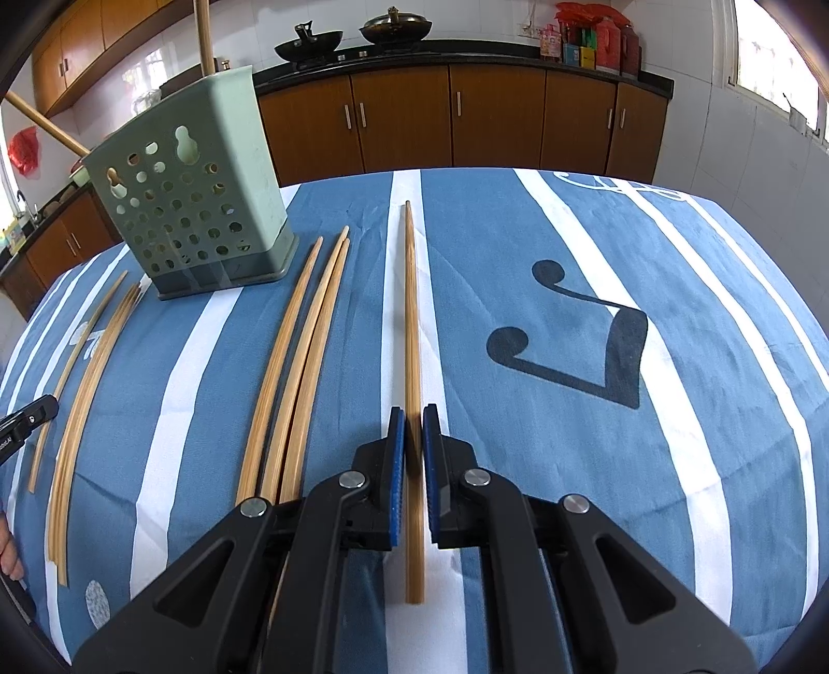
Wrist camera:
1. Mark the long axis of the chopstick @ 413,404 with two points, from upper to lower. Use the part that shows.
410,200 and 416,603
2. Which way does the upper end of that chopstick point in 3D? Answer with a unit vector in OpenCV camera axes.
x=-0.02, y=-0.76, z=0.65
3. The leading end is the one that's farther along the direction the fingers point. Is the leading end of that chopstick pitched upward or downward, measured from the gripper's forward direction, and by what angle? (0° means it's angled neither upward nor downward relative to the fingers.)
34 degrees upward
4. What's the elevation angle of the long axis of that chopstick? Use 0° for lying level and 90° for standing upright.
1 degree
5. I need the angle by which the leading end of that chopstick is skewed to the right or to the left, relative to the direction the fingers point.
1 degree to the left
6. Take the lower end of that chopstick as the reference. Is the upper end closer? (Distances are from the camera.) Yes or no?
no
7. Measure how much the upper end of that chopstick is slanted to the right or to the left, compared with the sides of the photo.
1 degree to the left
